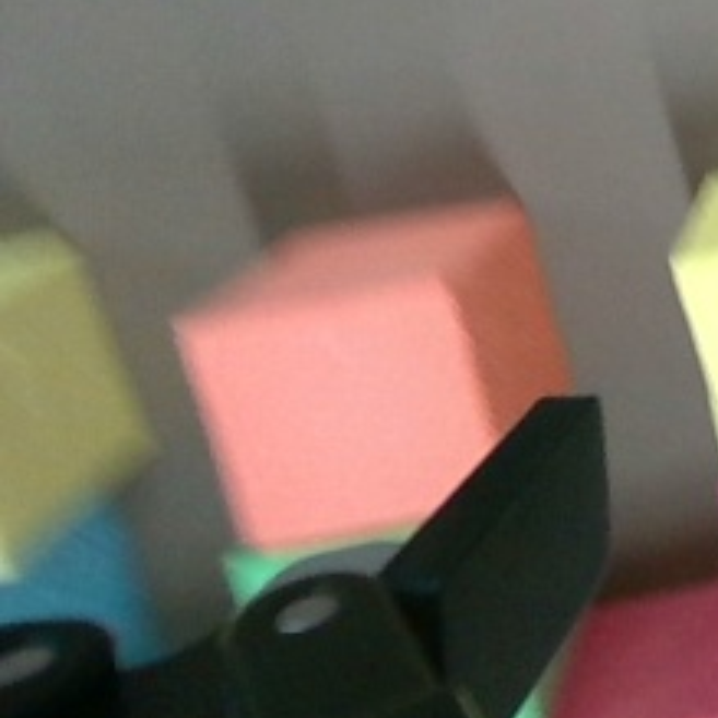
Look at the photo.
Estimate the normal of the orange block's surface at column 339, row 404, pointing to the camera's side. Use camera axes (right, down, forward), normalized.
[-0.29, 0.41, -0.87]
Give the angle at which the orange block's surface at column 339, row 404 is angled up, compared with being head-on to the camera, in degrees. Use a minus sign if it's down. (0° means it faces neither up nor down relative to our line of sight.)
-27
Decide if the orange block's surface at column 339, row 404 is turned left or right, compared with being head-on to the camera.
Left.
